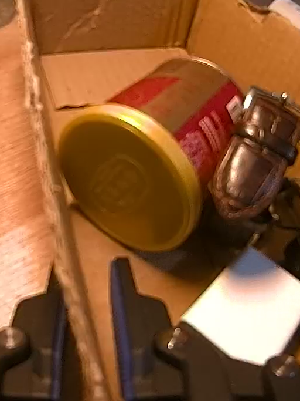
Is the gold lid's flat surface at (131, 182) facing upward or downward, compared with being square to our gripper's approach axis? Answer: Downward.
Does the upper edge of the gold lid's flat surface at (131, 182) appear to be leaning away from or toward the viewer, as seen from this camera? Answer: Toward the viewer.
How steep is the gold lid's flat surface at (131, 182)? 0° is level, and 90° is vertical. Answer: 85°.
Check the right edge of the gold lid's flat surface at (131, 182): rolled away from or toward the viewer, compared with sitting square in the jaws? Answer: Toward the viewer.
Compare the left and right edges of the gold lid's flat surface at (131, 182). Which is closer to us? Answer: The right edge.
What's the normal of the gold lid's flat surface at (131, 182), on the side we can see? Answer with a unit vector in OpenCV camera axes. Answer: x=-0.47, y=0.58, z=-0.67
